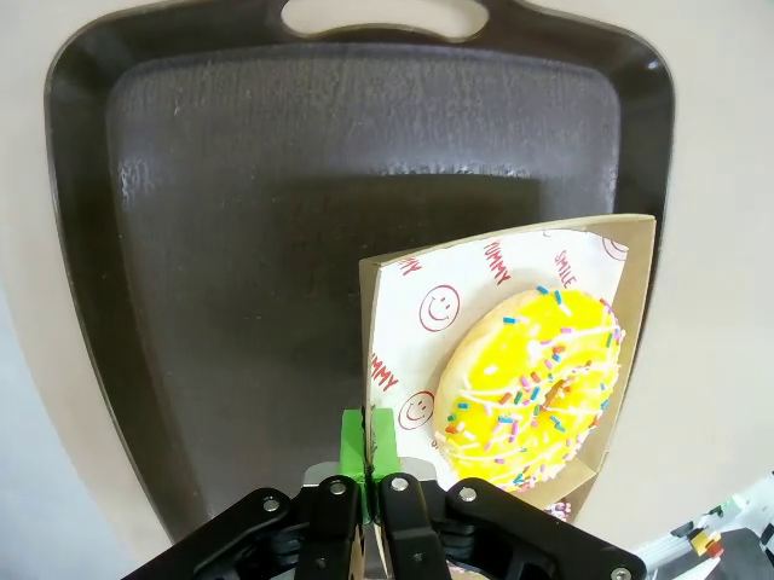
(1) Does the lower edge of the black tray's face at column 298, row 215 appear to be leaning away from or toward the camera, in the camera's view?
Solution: away
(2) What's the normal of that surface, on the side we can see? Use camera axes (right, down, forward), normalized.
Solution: (0.17, 0.36, -0.92)
